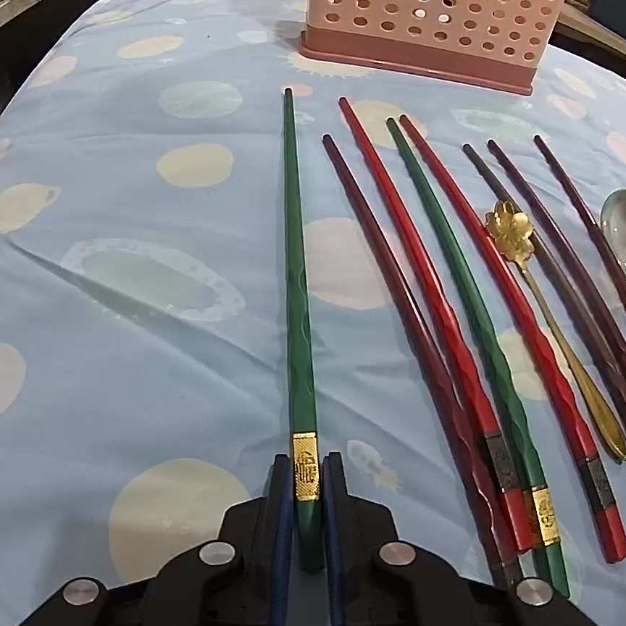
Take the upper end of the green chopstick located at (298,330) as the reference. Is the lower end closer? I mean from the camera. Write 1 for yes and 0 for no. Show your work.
Ends: lower (311,572); upper (287,88)
Axis, upper to lower (right, down, forward): (0.06, 0.82, -0.56)
Result: 1
